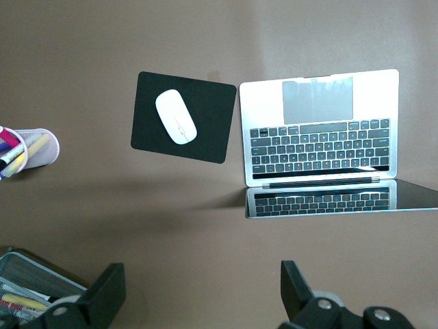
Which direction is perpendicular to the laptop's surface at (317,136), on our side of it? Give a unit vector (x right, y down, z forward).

x=-0.09, y=0.14, z=-0.99

